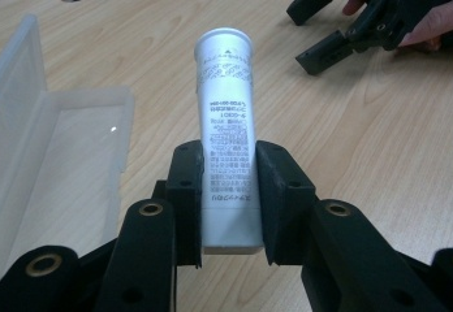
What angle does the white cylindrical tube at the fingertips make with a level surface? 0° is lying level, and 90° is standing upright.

15°

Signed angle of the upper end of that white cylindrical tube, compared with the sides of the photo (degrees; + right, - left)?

-4

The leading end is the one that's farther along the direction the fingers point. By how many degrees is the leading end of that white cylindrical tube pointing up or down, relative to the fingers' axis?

up by 52°

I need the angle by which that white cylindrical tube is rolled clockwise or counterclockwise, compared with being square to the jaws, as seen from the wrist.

counterclockwise by 2°

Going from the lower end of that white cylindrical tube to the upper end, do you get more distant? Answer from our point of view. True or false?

true

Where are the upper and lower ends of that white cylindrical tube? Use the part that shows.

(221, 28) and (236, 253)

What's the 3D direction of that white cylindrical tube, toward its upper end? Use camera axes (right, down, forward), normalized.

[-0.06, -0.94, 0.34]

